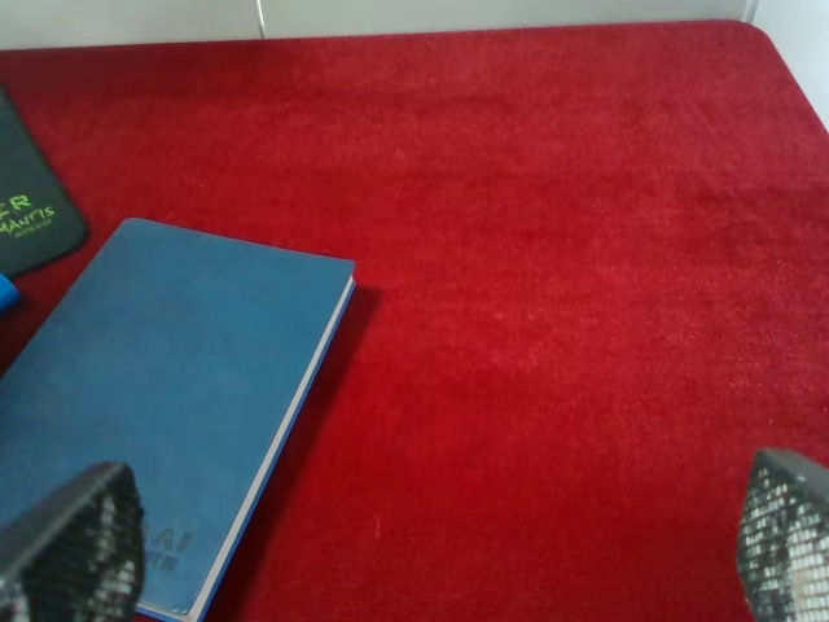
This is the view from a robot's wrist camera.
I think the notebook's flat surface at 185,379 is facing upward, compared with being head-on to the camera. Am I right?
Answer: yes
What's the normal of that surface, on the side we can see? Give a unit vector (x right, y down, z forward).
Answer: [-0.02, -0.64, -0.77]
